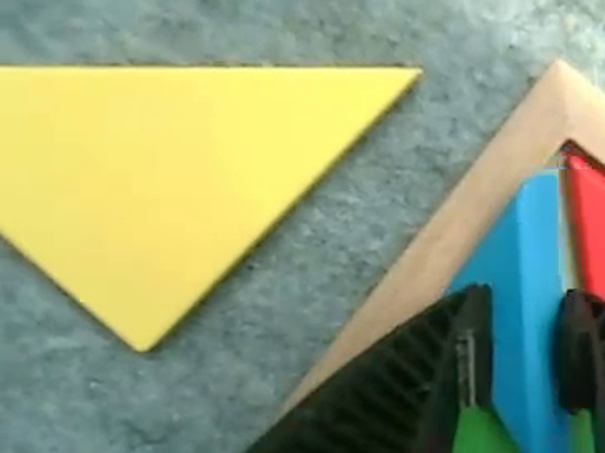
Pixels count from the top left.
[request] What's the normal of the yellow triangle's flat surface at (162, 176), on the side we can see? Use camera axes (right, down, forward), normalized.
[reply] [-0.27, 0.23, -0.93]
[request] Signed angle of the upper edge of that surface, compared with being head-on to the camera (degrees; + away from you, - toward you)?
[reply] -10
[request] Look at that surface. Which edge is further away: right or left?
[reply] Left
